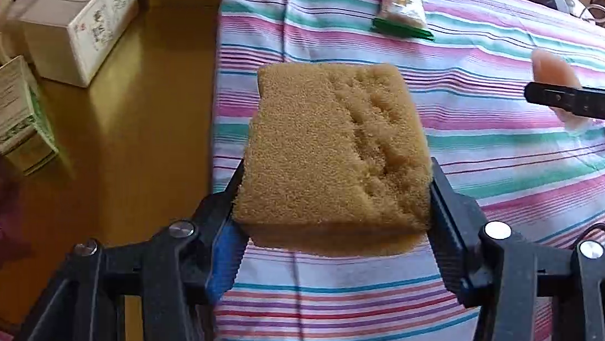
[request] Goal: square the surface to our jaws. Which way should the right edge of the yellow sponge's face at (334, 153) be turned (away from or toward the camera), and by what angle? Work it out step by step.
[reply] Normal (right, down, forward): [-0.01, -0.48, -0.87]
Line between the fingertips: [1.00, 0.02, -0.09]
Result: turn it 4 degrees toward the camera
